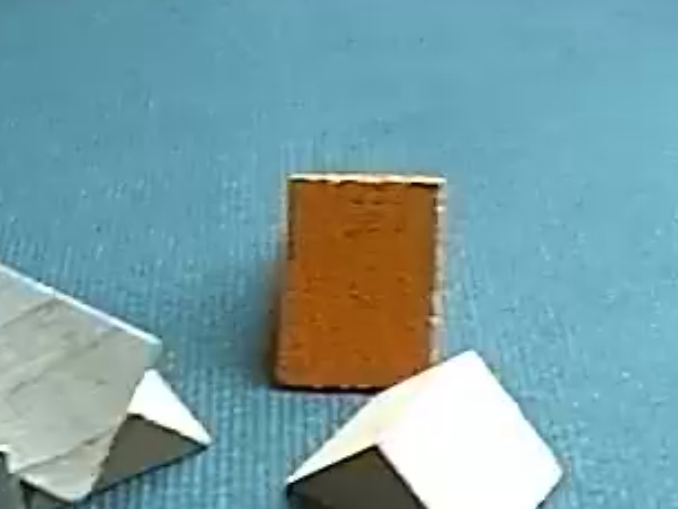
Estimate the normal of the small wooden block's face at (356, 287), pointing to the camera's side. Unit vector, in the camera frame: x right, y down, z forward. (-0.06, -0.21, -0.98)
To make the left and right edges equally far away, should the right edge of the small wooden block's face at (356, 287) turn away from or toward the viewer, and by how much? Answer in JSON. {"turn": "away", "degrees": 3}
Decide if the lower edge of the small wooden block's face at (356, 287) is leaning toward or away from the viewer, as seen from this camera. toward
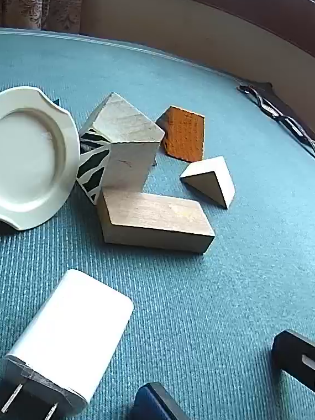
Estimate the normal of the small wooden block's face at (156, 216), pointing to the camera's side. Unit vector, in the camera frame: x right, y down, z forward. (0.36, -0.73, -0.59)
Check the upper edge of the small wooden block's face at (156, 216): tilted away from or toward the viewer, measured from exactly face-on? away
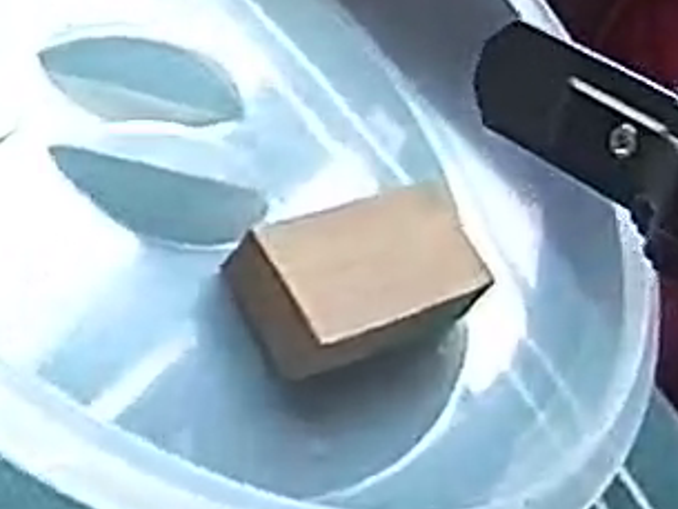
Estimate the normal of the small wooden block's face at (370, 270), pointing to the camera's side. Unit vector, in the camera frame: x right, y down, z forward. (0.55, -0.57, -0.61)
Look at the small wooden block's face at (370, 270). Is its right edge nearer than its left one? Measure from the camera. no
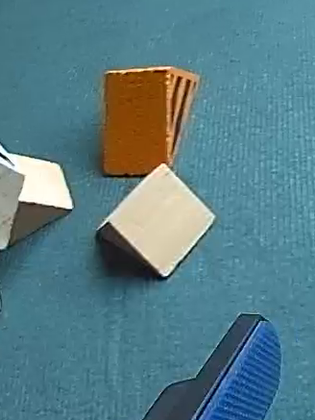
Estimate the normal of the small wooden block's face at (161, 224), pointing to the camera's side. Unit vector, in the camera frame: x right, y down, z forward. (0.24, -0.19, -0.95)
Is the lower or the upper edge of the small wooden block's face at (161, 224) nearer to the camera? lower
